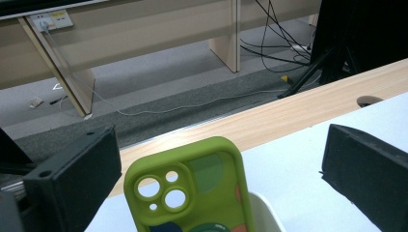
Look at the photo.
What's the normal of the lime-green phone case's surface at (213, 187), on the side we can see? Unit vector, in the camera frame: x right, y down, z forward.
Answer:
(0.22, 0.21, -0.95)
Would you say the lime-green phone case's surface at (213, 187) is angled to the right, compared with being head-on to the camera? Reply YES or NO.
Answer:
YES
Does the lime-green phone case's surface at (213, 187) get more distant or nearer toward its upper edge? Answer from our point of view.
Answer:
Nearer.
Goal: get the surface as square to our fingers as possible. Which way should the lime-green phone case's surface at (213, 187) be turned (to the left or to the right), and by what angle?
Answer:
Turn it to the left by 13°.
